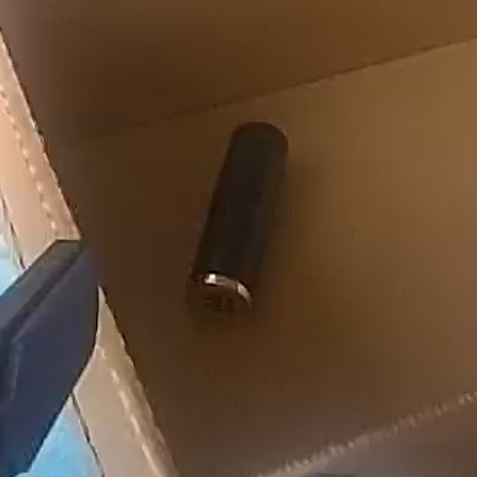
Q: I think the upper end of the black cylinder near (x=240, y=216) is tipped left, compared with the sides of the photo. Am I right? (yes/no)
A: No.
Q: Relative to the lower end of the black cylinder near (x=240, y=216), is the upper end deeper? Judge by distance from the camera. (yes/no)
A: Yes.
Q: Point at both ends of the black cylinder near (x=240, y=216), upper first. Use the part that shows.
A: (x=263, y=121) and (x=217, y=311)
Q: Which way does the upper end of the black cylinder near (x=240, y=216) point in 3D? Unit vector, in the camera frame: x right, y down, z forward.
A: (0.18, -0.74, 0.65)
